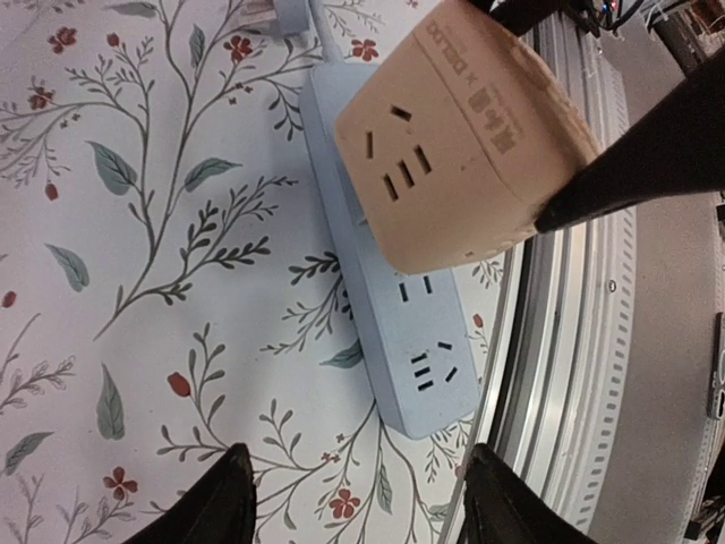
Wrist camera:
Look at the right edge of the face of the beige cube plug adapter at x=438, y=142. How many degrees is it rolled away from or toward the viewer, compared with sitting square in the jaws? 48 deg toward
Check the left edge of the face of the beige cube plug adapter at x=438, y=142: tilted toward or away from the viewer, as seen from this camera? Away
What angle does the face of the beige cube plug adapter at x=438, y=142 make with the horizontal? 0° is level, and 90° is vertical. 74 deg
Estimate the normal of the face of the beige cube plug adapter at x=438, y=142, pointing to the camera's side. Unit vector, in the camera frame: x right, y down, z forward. (-0.74, 0.14, -0.66)
